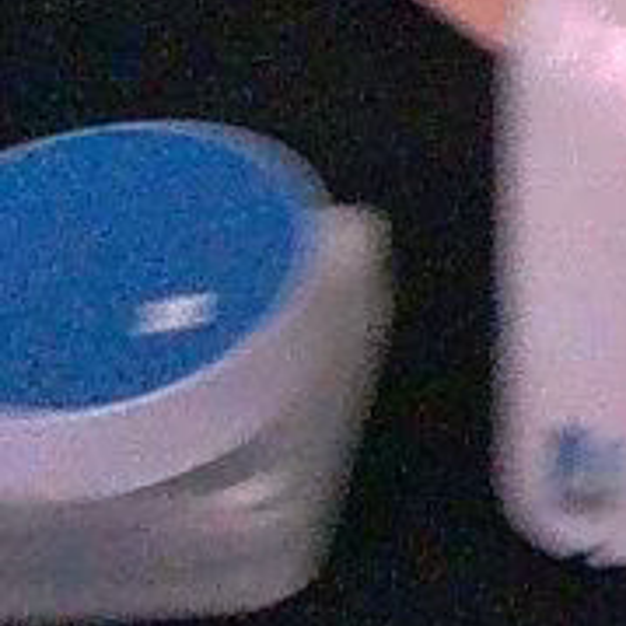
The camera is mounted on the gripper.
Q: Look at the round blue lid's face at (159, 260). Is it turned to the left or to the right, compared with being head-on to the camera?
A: to the left
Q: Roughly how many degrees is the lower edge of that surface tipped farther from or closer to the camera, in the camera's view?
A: 42° closer to the camera
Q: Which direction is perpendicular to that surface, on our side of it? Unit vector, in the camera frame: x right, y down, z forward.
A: x=-0.18, y=-0.62, z=-0.76
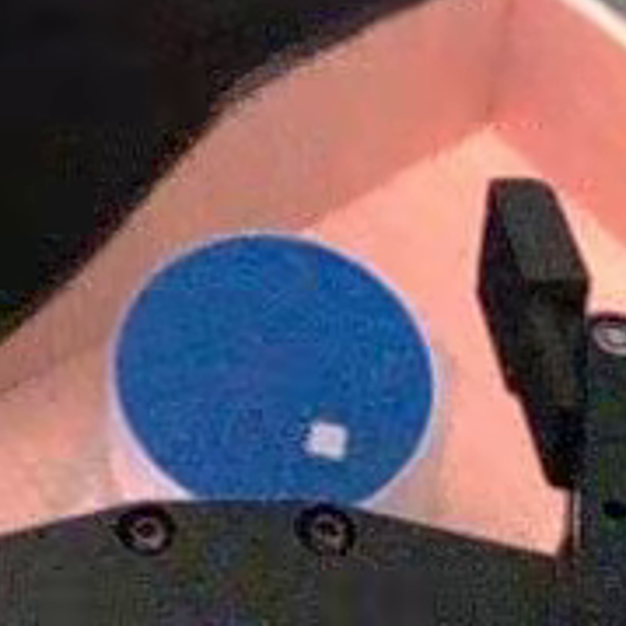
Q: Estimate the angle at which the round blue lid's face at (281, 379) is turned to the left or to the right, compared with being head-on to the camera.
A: 3° to the left
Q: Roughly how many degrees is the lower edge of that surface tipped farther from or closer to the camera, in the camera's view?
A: 37° closer to the camera
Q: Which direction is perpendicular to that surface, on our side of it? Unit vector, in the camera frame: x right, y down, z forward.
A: x=-0.03, y=-0.63, z=-0.77
